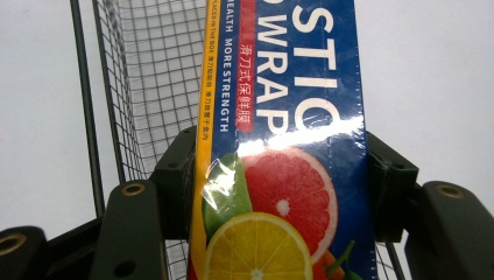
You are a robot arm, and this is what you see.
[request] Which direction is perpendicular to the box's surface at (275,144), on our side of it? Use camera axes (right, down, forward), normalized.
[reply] x=0.02, y=-0.24, z=-0.97
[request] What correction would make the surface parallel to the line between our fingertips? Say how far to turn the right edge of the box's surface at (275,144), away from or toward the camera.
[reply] turn it toward the camera by 1°
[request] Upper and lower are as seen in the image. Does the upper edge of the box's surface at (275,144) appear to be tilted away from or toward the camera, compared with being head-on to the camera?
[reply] away
